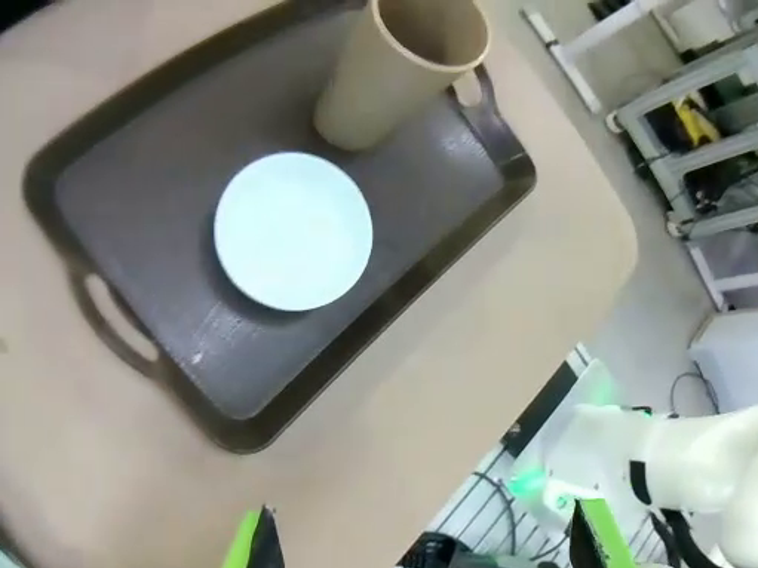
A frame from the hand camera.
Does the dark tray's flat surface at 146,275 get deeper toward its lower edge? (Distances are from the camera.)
no
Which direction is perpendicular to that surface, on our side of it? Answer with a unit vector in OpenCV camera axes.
x=0.38, y=-0.17, z=-0.91
